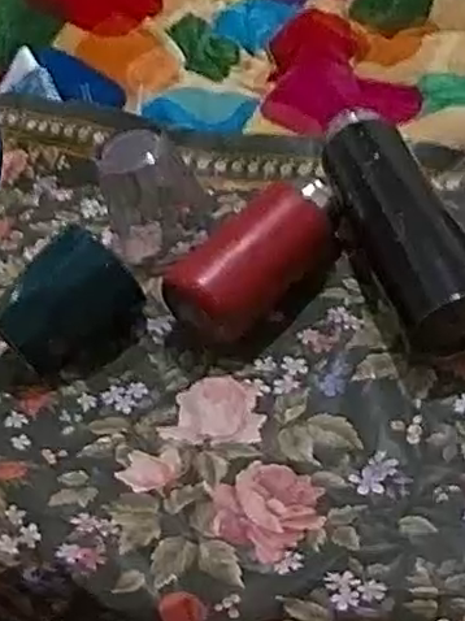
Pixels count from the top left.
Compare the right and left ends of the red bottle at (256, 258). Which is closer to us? the left end
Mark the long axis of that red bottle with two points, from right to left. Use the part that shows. (329, 188) and (181, 325)
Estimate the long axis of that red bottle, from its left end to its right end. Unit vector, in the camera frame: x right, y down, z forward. (0.66, -0.65, 0.36)
